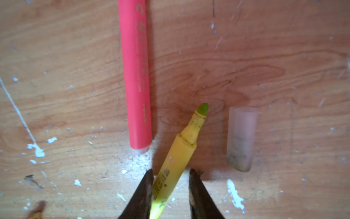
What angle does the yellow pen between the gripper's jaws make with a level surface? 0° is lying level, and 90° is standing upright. 9°.
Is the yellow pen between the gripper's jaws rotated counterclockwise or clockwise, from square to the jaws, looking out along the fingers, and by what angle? 27° clockwise.
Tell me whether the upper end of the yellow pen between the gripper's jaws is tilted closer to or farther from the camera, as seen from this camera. Closer to the camera.
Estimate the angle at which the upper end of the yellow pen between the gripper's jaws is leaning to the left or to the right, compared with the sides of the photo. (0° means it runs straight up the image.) 26° to the right.
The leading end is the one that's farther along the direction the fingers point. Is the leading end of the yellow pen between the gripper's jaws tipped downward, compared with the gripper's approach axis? No.
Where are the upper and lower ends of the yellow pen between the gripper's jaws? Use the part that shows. column 205, row 102 and column 148, row 217
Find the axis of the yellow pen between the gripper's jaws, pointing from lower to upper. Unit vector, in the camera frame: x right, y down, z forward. (0.44, -0.89, -0.13)
